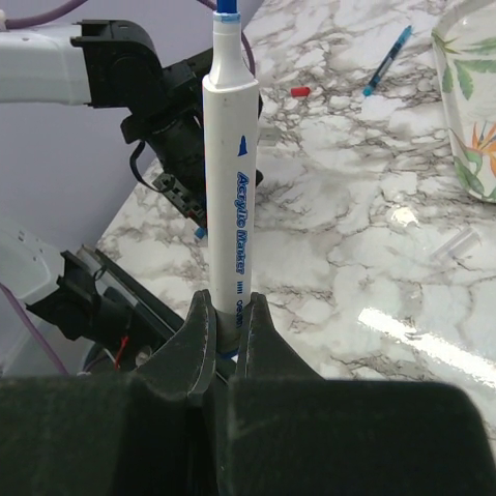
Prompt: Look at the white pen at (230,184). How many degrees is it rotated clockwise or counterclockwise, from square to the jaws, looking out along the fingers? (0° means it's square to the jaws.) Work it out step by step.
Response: Ends: upper (230,0); lower (230,347)
Axis, lower to upper (right, down, forward): (0.03, -0.82, -0.58)
Fingers: (0.00, -0.76, 0.65)
Result: 2 degrees clockwise.

